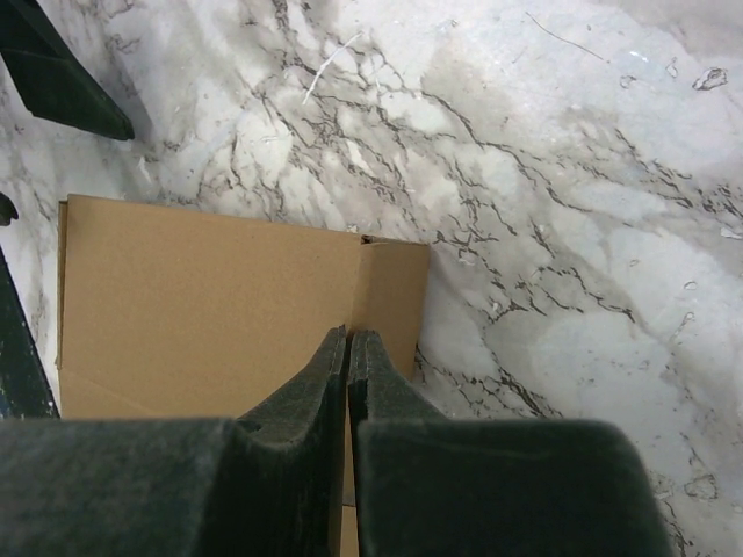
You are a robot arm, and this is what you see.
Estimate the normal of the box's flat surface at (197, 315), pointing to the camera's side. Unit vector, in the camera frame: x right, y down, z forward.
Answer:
(-0.47, 0.06, -0.88)
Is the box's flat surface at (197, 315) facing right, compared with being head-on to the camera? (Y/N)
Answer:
N
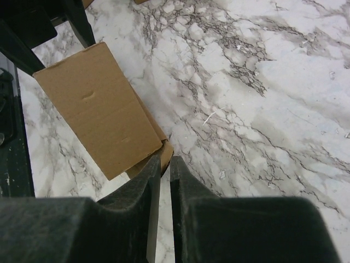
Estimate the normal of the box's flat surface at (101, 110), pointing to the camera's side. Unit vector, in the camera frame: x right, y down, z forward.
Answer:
(0.37, 0.17, -0.91)
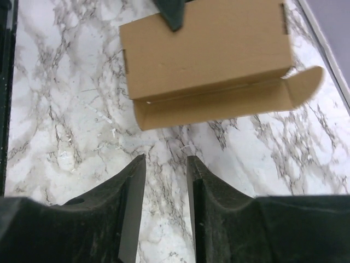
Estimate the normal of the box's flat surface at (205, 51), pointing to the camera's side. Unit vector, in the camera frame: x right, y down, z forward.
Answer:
(-0.33, 0.02, -0.94)
